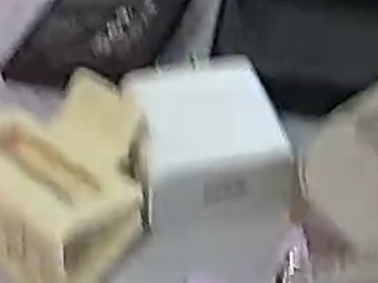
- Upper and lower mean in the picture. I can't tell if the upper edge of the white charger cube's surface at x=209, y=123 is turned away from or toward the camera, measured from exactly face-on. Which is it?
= away from the camera
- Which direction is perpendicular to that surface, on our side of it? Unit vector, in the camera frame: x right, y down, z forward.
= (0.08, -0.71, -0.70)
